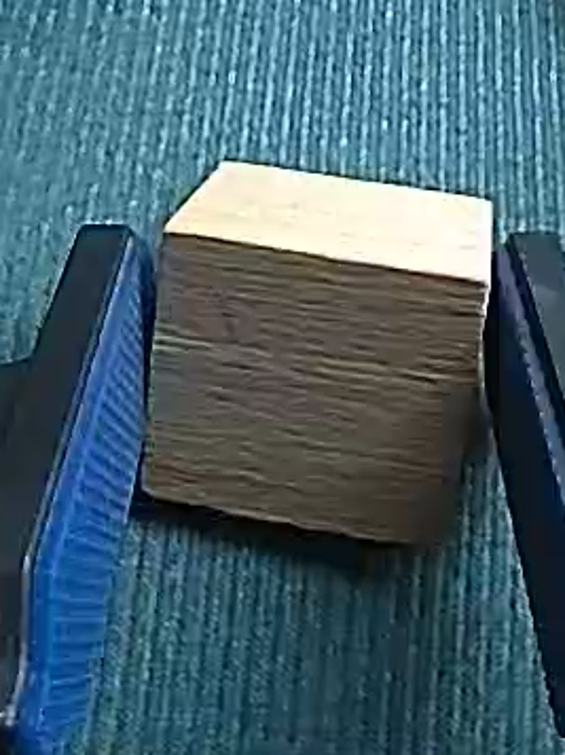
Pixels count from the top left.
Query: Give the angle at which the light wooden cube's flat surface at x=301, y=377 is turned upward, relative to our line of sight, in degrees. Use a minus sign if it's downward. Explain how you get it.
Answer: Normal (right, down, forward): (-0.18, 0.39, -0.90)
Result: -24
